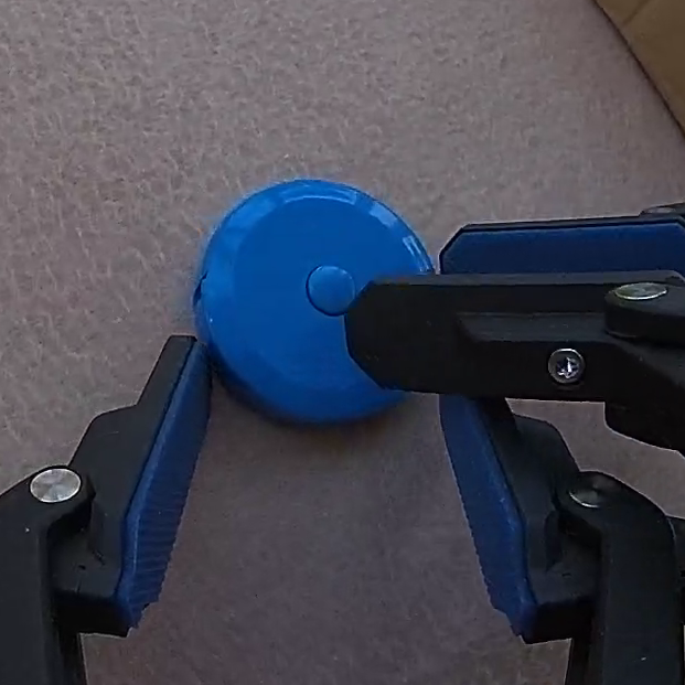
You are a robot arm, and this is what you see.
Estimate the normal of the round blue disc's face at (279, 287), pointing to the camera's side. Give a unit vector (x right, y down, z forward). [0.27, -0.19, -0.94]
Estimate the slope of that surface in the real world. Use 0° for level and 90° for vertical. 6 degrees
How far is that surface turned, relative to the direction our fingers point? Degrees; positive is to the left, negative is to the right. -17
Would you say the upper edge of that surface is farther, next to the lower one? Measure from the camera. yes
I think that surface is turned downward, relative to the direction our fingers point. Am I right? no
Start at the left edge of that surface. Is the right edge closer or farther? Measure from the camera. farther
